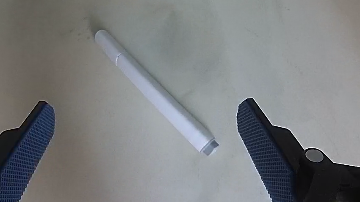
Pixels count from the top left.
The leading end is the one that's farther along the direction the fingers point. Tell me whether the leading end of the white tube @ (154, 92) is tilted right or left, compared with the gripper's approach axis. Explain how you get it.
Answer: Ends: upper (96, 32); lower (214, 150)
Axis, lower to upper (right, down, forward): (-0.70, -0.68, 0.23)
Fingers: (-0.12, -0.49, 0.86)
Result: Left
